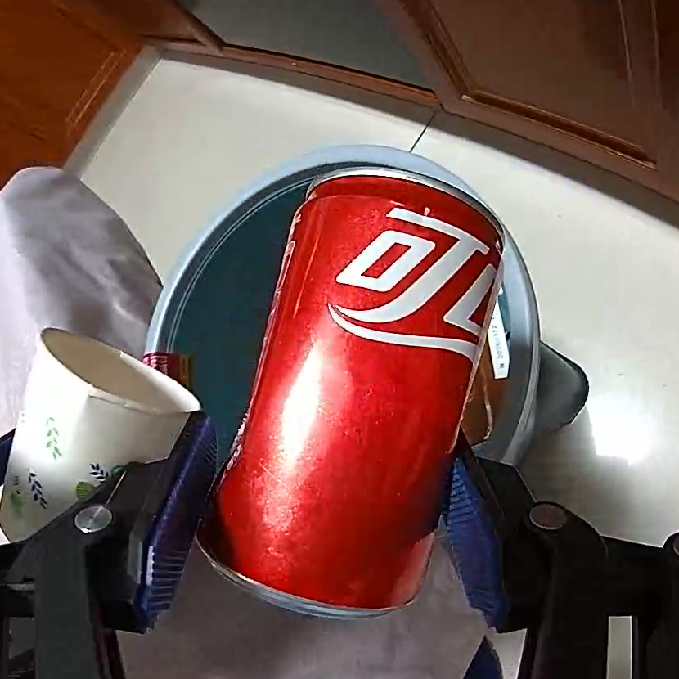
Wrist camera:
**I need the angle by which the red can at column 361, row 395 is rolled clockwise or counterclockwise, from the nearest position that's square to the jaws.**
17 deg CW

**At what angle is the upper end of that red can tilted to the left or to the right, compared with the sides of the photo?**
15 deg right

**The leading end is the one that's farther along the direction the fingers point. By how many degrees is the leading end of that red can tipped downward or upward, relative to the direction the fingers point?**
63 deg up

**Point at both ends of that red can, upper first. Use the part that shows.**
column 415, row 175 and column 299, row 611

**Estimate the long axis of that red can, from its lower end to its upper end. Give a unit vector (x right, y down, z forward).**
(0.26, -0.96, 0.14)

